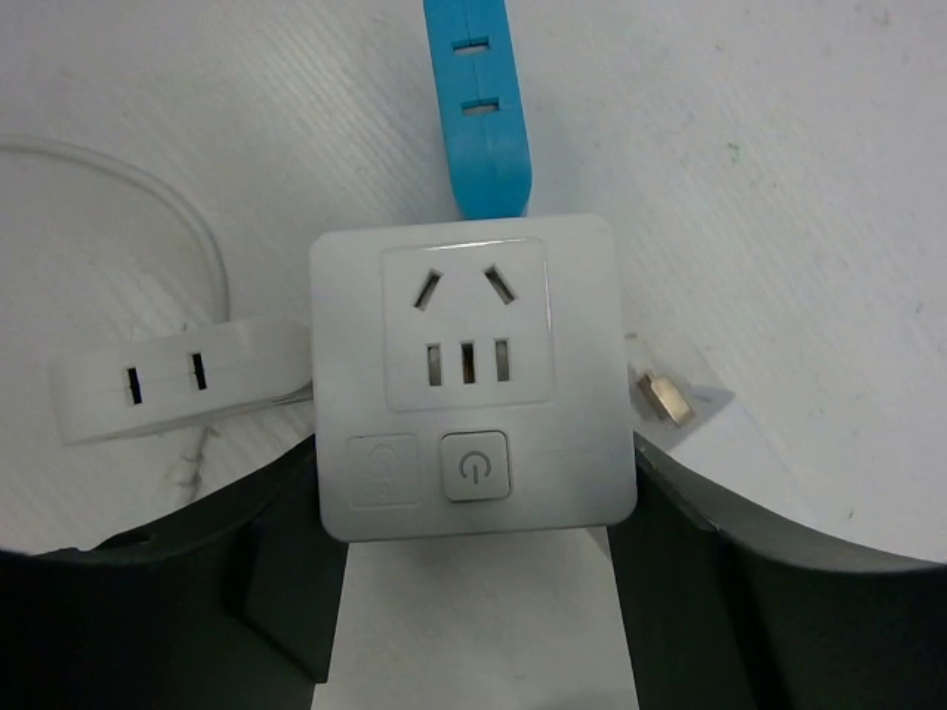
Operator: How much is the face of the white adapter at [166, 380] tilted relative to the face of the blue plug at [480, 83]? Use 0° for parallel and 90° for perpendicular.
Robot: 5 deg
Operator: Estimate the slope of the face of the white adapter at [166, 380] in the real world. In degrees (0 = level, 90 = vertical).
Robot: 4 deg
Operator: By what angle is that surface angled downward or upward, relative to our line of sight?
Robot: down by 3 deg
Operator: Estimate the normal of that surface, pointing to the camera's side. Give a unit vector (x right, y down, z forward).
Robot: [0.02, 0.00, -1.00]
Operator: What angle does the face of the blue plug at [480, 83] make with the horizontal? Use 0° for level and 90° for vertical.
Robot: 9 deg
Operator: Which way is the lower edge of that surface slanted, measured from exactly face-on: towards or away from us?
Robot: towards
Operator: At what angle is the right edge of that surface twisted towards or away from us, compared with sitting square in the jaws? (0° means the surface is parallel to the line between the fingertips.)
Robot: 0 deg
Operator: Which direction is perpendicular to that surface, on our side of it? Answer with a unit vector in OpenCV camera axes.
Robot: [-0.02, -0.08, -1.00]
